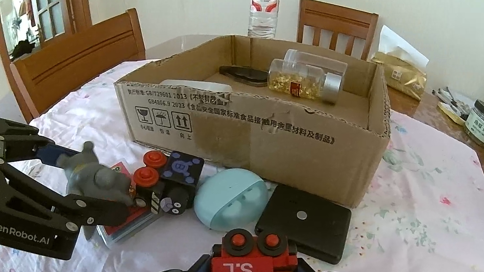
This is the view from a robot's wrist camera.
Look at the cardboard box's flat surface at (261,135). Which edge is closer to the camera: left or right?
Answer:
the right edge
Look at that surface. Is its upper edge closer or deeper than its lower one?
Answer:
closer
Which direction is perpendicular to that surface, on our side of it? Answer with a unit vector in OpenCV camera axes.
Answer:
(-0.43, 0.51, -0.75)
